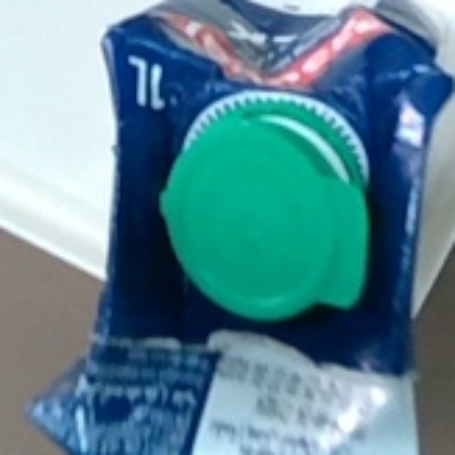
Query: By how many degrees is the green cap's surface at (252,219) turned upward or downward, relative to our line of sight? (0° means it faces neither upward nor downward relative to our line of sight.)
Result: 13° down
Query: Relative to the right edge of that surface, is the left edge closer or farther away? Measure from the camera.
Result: Farther away
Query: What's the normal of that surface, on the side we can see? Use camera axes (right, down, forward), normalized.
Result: (-0.24, 0.23, -0.94)
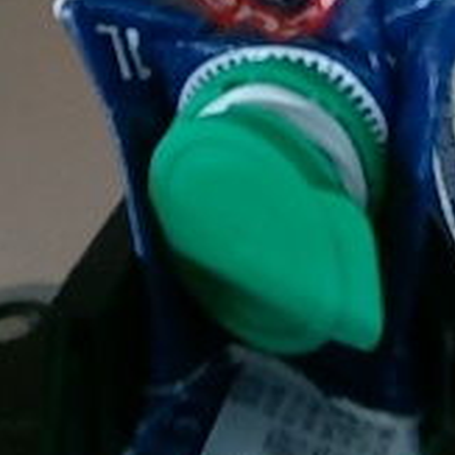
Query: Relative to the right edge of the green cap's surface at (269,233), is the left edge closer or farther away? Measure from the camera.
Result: Farther away
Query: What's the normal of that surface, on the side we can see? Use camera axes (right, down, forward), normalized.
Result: (-0.44, 0.61, -0.66)
